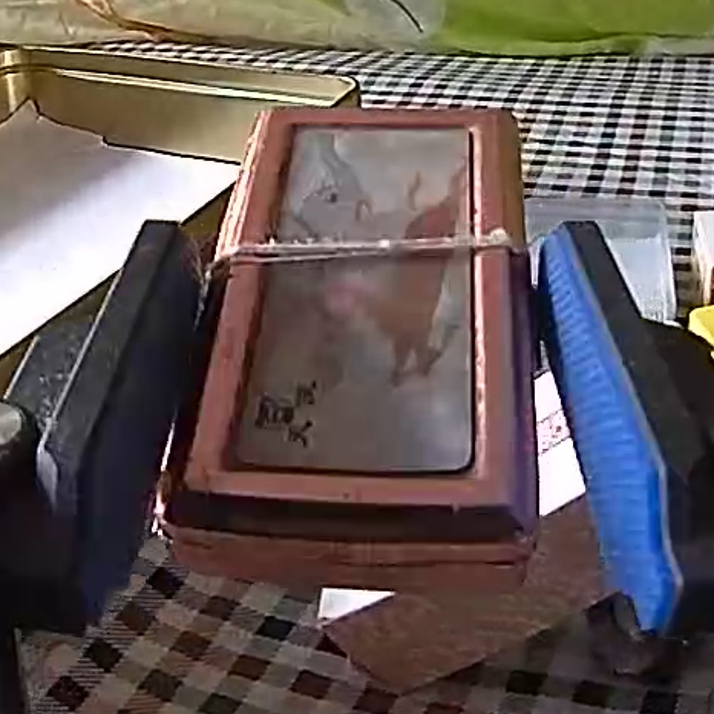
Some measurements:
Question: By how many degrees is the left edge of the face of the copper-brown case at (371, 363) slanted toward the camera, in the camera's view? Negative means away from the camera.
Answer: -3

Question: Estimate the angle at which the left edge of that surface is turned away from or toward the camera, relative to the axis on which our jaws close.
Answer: 3 degrees away

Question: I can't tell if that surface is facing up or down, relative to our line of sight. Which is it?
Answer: up

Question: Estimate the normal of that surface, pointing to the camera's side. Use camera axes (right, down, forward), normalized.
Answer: x=-0.05, y=-0.57, z=-0.82

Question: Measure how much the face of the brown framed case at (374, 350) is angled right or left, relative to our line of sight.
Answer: 3 degrees left

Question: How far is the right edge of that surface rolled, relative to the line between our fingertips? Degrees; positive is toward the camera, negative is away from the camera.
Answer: 3

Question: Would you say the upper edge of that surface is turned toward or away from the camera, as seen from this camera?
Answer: away

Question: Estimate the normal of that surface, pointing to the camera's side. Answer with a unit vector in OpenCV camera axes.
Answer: x=-0.06, y=-0.57, z=-0.82

